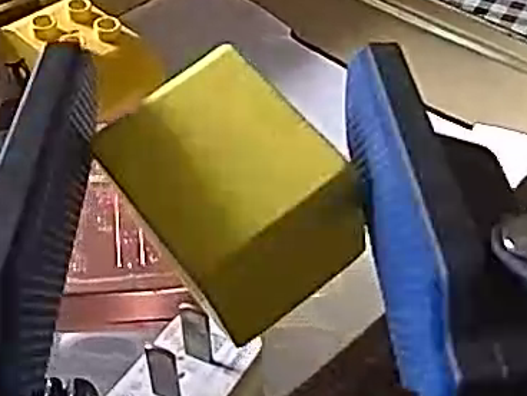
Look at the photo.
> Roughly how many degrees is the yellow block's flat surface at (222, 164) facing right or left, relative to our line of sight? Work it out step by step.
Normal (right, down, forward): [-0.15, -0.35, -0.92]
Result: left by 12 deg
